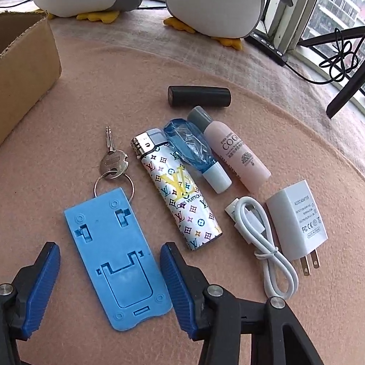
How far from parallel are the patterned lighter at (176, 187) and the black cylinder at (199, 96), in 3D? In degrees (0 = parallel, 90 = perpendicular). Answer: 68°
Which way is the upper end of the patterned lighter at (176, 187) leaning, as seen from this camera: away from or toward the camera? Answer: Away from the camera
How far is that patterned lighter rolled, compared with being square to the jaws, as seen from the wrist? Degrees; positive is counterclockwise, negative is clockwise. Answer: 30
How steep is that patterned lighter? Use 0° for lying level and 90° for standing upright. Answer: 0°
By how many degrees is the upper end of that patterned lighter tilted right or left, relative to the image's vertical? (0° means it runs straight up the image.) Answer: 31° left
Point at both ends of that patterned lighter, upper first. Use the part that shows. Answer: (141, 132) and (208, 243)
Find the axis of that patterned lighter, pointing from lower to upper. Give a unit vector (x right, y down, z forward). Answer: [-0.51, -0.82, 0.24]
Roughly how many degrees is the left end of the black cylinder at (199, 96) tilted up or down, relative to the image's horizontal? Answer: 1° up
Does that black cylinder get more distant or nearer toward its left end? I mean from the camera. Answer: Nearer
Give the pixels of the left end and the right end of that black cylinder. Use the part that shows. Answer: (167, 97) and (231, 97)
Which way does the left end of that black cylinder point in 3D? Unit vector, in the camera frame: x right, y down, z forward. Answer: [-0.97, 0.08, -0.25]
